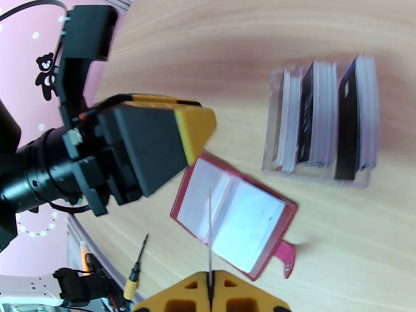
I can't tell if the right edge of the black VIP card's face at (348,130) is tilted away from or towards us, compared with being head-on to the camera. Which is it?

Towards.

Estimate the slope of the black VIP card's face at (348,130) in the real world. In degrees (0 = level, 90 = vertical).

56°.

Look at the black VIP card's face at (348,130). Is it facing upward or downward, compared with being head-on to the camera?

Up.

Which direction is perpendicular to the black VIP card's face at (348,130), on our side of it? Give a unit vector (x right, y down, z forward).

(-0.99, -0.15, 0.07)

